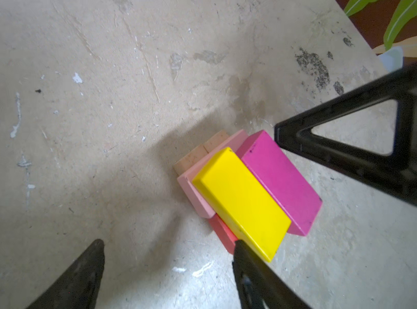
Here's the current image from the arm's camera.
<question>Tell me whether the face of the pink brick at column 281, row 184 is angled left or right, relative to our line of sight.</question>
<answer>Right</answer>
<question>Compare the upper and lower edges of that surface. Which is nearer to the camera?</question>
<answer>Lower</answer>
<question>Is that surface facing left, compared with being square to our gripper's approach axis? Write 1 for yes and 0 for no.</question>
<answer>0</answer>
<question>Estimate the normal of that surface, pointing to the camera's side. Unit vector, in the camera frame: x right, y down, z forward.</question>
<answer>(0.47, -0.22, -0.85)</answer>
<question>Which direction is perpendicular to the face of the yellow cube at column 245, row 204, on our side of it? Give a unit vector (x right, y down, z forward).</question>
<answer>(0.46, -0.21, -0.86)</answer>
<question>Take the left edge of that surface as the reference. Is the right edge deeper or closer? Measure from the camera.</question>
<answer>Deeper</answer>
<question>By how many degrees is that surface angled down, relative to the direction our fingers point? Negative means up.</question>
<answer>-40</answer>
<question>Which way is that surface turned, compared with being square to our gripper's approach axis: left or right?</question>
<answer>Right</answer>
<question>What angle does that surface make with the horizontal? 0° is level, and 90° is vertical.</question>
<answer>2 degrees</answer>
